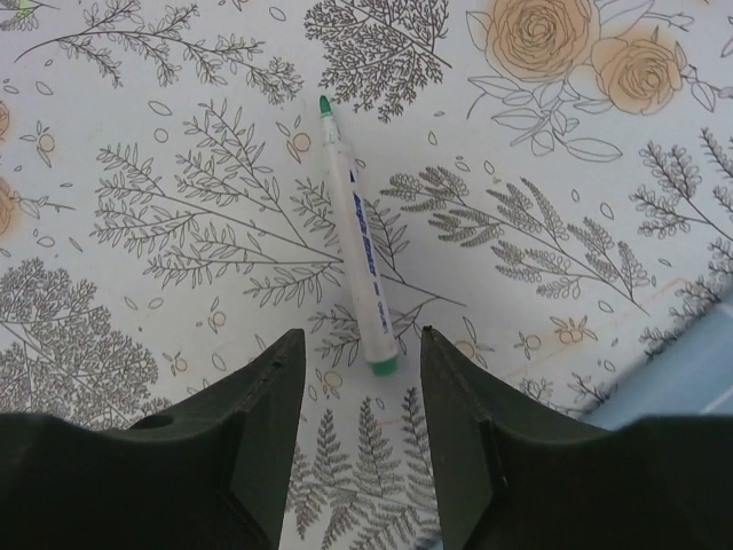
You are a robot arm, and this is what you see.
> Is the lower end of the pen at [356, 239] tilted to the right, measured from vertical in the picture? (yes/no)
Yes
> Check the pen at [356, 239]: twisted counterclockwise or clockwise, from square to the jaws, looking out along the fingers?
Counterclockwise
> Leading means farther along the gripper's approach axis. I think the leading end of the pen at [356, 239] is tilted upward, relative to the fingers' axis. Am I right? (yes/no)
Yes
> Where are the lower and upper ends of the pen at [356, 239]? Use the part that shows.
[386, 375] and [324, 96]
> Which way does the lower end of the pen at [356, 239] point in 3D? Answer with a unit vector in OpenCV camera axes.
[0.22, 0.97, 0.08]
